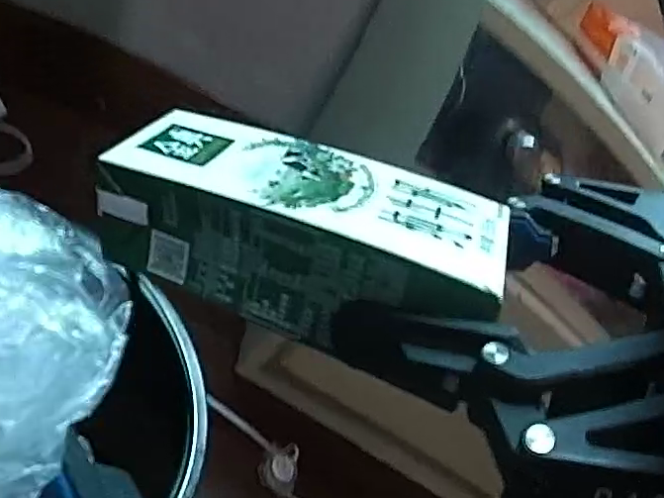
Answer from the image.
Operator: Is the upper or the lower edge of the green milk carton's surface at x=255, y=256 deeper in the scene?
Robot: Lower.
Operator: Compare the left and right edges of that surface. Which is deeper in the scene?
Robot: Left.
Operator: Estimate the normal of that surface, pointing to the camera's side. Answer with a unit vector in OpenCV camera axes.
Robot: x=-0.33, y=0.47, z=-0.82
